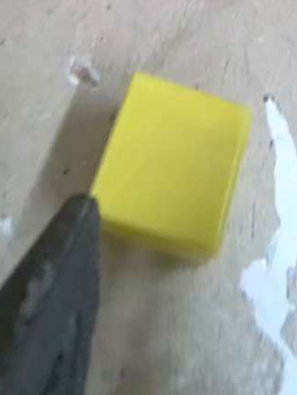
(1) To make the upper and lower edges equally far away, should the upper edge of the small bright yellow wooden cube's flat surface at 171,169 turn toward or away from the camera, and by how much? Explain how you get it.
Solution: Normal (right, down, forward): [-0.01, -0.15, -0.99]
Result: turn it toward the camera by 11 degrees
